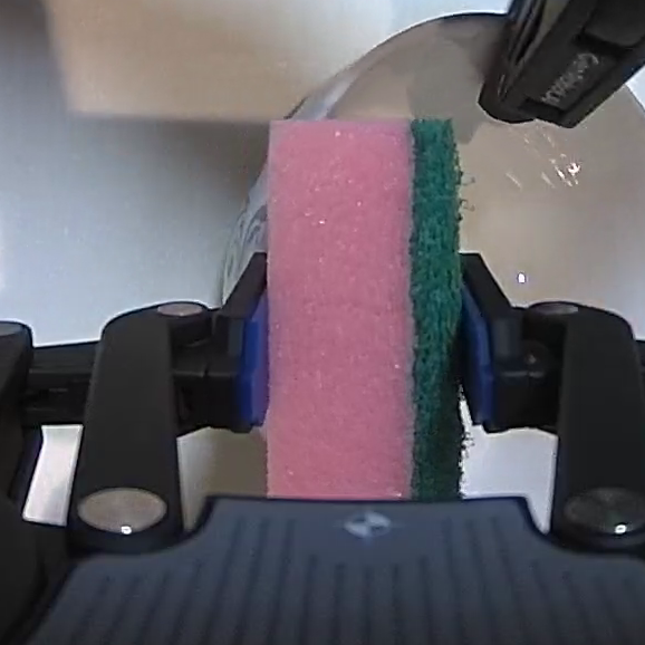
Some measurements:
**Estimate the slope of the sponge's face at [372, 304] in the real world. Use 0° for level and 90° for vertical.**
37 deg

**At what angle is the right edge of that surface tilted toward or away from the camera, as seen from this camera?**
Toward the camera by 4 deg

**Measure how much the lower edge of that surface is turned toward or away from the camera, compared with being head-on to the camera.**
Away from the camera by 3 deg

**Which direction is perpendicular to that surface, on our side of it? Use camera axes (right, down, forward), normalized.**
[-0.13, 0.07, -0.99]

